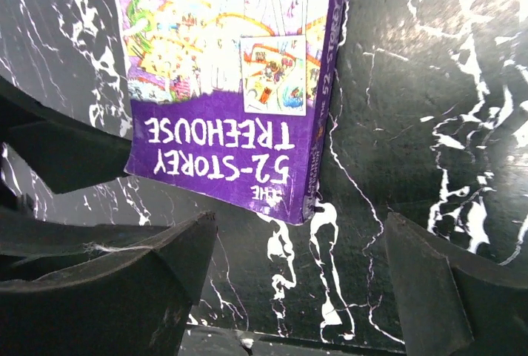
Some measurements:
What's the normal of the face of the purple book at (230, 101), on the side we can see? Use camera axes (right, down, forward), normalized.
[-0.51, 0.26, -0.82]
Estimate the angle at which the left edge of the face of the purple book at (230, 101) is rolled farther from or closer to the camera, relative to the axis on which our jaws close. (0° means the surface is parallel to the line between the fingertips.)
23° farther from the camera
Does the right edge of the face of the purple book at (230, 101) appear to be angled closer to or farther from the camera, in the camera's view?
Closer to the camera
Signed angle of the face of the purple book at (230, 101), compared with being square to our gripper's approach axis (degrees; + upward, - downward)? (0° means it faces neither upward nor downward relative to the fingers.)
33
